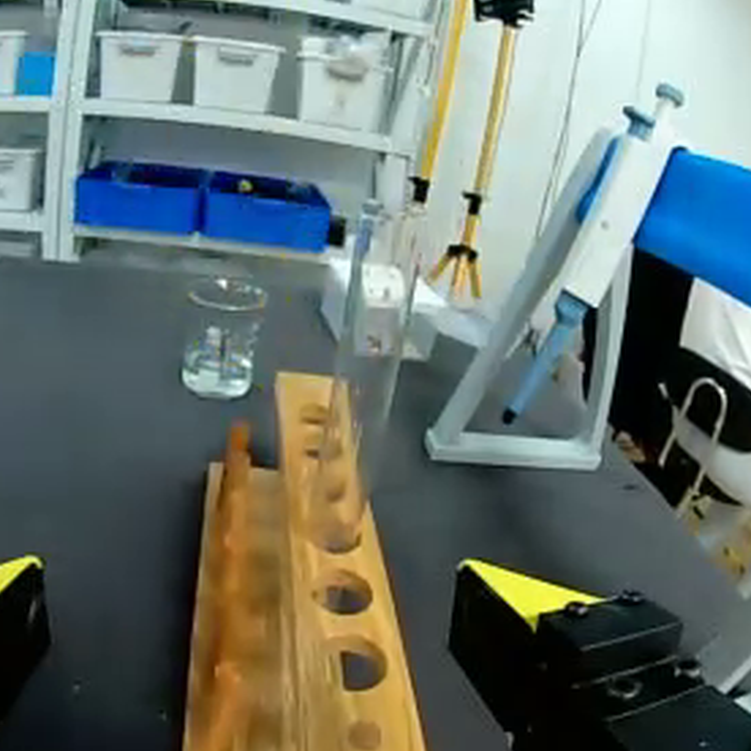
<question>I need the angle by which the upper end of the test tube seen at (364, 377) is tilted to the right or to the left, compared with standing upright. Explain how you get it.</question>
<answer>Ends: upper (395, 201); lower (325, 552)
Axis, lower to upper (right, down, forward): [0.18, -0.88, -0.43]
Up: [0.22, -0.88, -0.41]
Result: 2 deg to the left</answer>
